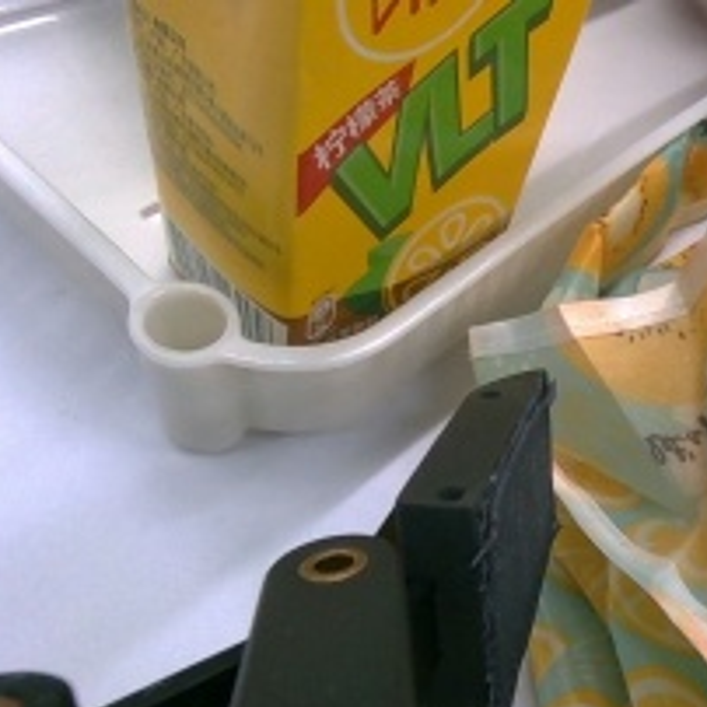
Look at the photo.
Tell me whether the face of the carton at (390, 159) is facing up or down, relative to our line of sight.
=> down
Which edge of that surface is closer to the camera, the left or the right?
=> the left edge
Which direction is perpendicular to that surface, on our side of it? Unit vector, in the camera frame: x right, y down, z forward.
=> [0.62, 0.68, -0.39]
